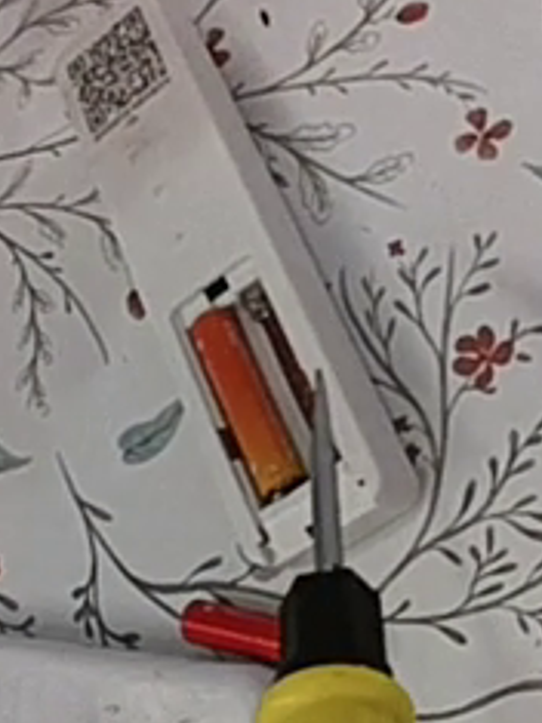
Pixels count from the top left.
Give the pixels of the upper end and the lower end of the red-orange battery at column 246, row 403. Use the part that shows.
column 205, row 312 and column 287, row 493
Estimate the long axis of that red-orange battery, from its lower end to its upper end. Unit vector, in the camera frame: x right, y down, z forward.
[-0.39, -0.83, 0.39]
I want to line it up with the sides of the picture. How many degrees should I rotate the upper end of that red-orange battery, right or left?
turn it 24° right
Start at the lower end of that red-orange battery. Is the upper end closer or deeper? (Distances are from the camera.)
deeper
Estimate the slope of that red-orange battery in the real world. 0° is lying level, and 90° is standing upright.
2°
